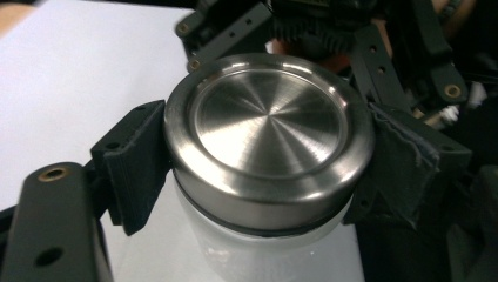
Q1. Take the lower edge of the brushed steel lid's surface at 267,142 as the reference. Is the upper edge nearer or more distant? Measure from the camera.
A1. More distant.

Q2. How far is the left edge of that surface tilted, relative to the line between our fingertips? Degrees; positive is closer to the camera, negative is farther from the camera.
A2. 1

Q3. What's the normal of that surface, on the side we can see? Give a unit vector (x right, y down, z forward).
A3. (0.01, -0.56, -0.83)

